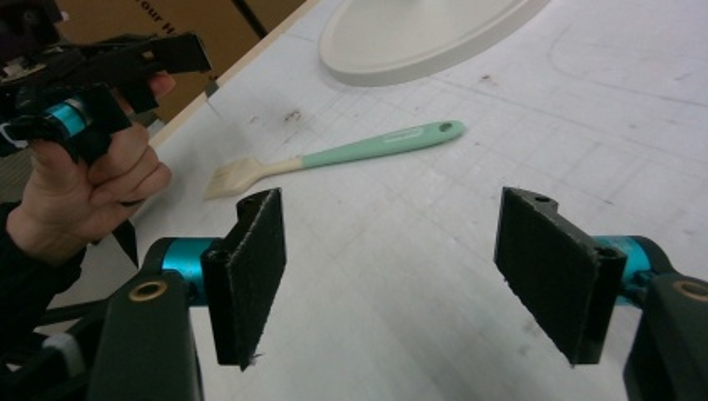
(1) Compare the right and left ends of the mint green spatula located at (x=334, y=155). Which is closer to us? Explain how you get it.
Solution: Ends: right (x=465, y=128); left (x=201, y=183)
Axis, left to right (right, down, forward): [0.84, -0.10, -0.54]
Result: right
